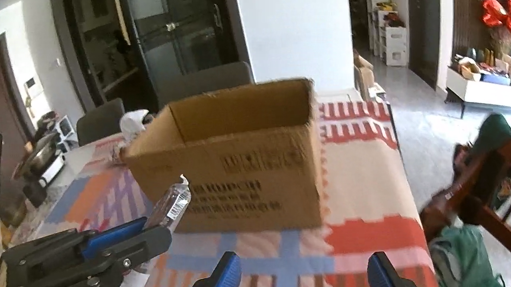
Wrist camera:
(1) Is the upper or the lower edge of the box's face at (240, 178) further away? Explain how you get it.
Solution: Normal (right, down, forward): x=-0.17, y=0.57, z=-0.81
Result: The lower edge.
